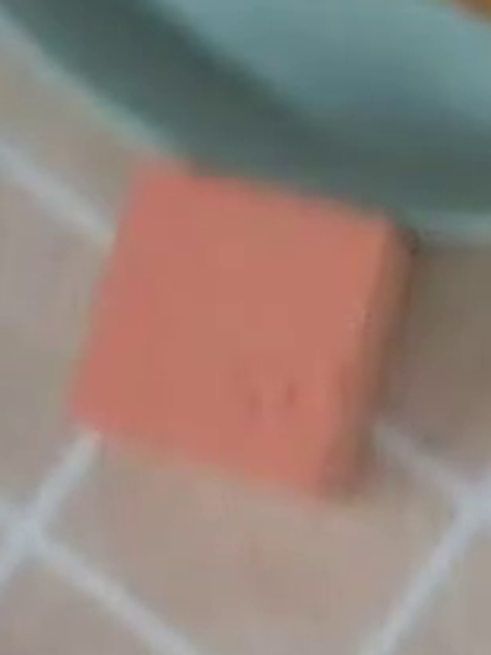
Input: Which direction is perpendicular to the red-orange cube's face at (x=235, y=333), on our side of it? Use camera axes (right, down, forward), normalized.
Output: [-0.17, -0.11, -0.98]
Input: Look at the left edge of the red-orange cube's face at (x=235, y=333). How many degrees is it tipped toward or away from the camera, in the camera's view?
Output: away from the camera by 10 deg
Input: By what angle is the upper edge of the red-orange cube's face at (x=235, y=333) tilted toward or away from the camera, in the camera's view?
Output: away from the camera by 6 deg
